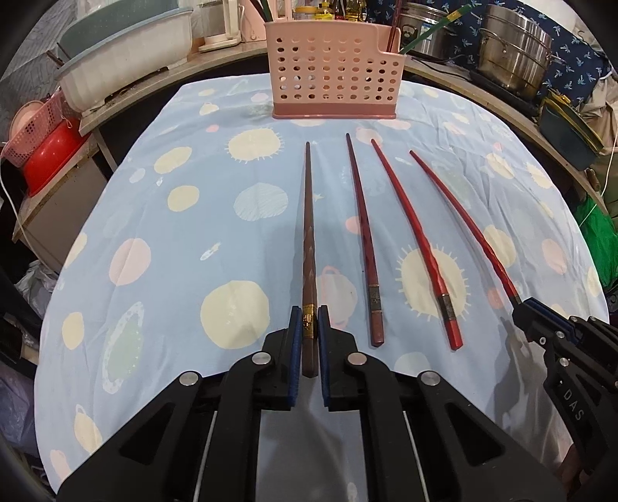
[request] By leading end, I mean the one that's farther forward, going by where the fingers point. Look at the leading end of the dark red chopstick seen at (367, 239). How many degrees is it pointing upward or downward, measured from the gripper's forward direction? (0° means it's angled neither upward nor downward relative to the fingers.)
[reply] 41° upward
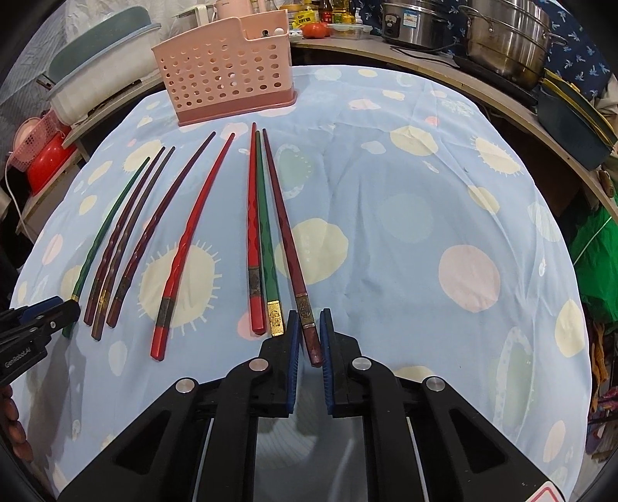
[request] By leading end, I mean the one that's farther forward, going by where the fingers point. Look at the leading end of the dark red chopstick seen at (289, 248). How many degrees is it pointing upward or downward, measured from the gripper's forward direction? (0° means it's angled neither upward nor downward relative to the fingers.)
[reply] 43° upward
